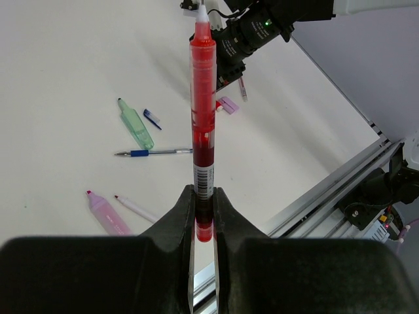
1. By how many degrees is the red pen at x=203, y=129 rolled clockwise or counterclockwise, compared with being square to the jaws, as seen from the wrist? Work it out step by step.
Ends: upper x=202, y=4; lower x=203, y=241
Axis, lower to upper (right, down, forward): (0.01, -0.84, -0.54)
Fingers: (0.01, -0.76, 0.66)
Result: 0 degrees
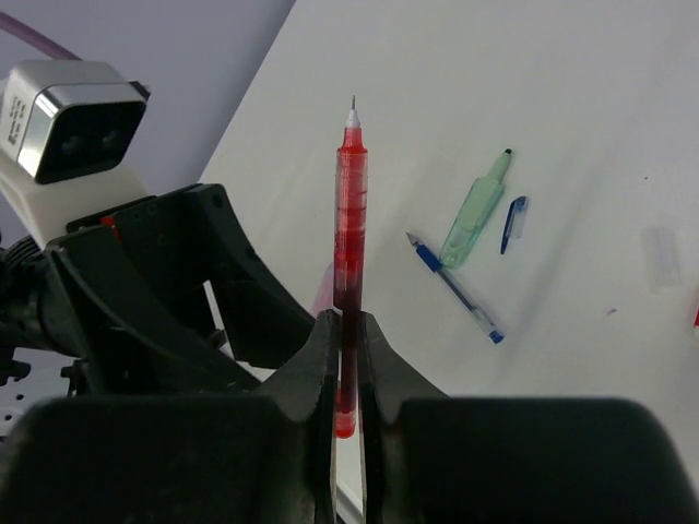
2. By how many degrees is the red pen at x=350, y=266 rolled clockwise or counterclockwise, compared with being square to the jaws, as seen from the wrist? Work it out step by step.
Ends: upper x=353, y=96; lower x=346, y=437
Axis, lower to upper (right, down, forward): (0.02, -0.97, -0.25)
Fingers: (0.00, -0.76, 0.65)
Result: 2 degrees clockwise
